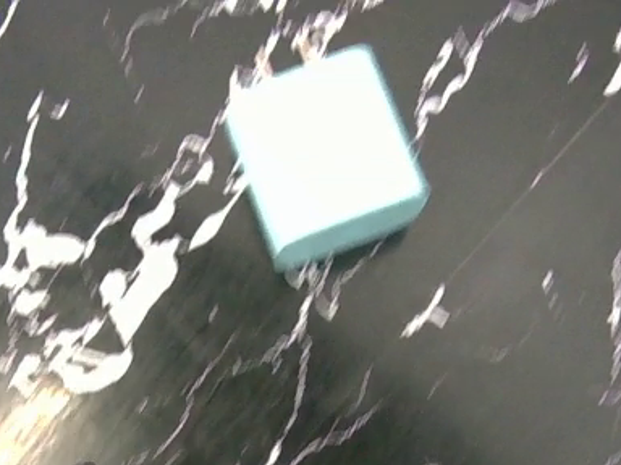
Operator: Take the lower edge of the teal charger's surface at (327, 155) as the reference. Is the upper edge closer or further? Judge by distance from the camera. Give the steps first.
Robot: Normal (right, down, forward): x=0.02, y=-0.28, z=-0.96
Result: further
